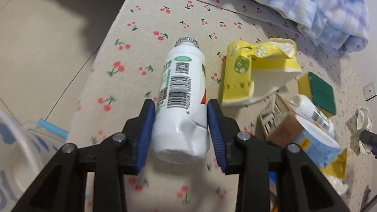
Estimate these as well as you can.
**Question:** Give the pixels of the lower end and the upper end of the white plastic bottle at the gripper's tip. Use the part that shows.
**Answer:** (175, 163) and (188, 37)

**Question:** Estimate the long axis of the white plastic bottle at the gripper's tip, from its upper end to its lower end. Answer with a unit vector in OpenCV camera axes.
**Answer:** x=-0.07, y=0.86, z=-0.51

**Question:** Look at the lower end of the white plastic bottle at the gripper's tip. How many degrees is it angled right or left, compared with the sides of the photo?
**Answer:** 6 degrees left

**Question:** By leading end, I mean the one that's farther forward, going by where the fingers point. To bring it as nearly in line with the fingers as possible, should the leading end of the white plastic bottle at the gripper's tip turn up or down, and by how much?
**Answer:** turn it 29 degrees down

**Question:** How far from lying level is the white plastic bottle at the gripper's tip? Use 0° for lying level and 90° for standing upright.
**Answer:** 12 degrees

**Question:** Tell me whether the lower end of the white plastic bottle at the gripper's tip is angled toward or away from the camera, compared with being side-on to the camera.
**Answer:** toward

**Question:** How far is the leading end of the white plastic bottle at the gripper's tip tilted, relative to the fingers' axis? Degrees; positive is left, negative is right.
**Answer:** -6

